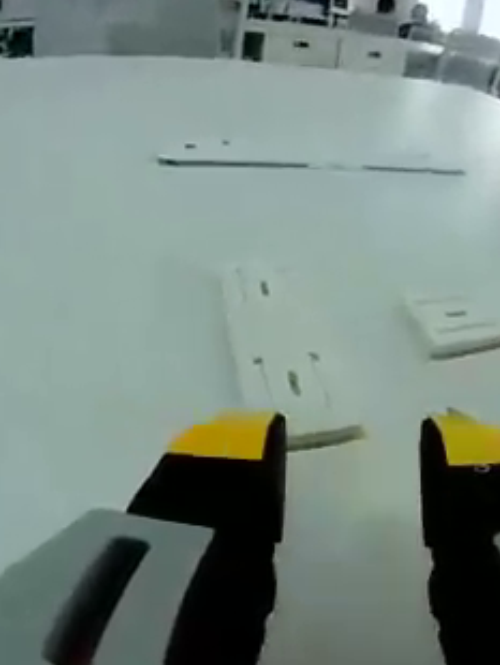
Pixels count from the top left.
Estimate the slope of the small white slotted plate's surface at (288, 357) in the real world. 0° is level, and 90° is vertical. 1°
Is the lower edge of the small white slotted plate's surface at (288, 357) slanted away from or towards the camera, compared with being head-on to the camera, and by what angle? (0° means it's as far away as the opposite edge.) Towards the camera by 46°
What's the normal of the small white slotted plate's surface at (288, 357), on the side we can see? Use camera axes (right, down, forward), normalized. x=0.07, y=-0.75, z=-0.66
